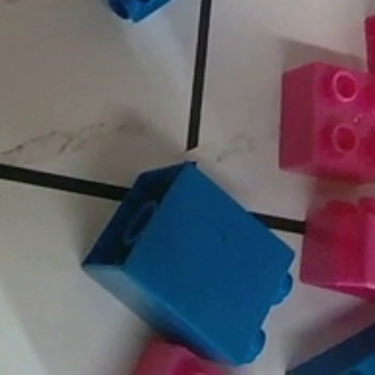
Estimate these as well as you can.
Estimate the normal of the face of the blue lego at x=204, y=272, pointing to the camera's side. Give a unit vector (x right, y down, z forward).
[0.43, -0.08, -0.90]
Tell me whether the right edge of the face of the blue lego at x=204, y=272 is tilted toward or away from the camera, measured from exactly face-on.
away
